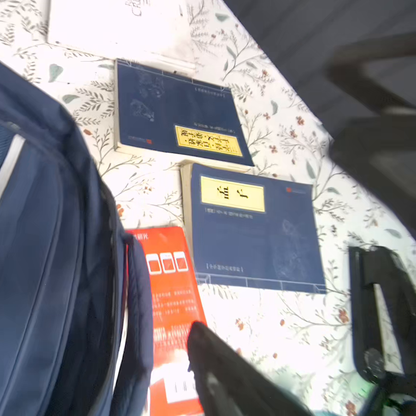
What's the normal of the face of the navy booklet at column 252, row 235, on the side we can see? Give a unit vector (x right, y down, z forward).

(0.66, -0.20, -0.73)

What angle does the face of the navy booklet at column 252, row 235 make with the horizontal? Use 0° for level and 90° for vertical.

10 deg

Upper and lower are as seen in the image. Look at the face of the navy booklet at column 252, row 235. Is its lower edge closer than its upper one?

yep

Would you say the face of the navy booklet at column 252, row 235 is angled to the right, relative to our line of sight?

yep

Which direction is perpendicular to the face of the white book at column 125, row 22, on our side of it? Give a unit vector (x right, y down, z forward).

(0.67, -0.27, -0.70)

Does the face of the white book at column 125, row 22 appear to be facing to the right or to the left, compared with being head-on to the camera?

right

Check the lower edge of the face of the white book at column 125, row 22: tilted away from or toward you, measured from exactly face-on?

toward

